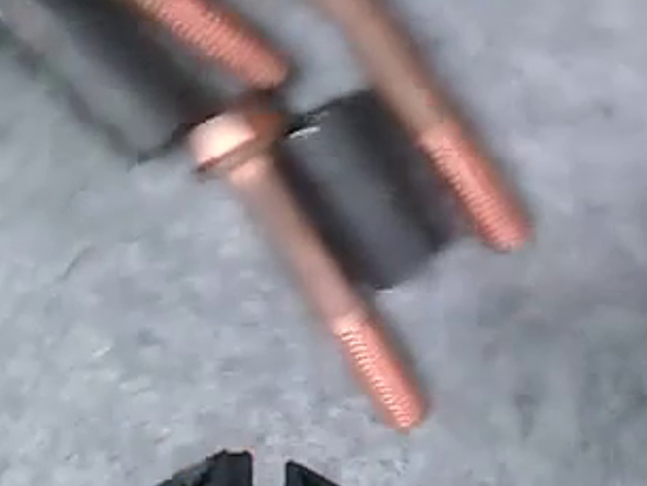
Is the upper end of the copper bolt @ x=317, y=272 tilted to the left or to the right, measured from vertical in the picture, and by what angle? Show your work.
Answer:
Ends: upper x=213, y=116; lower x=419, y=423
Result: left by 34°
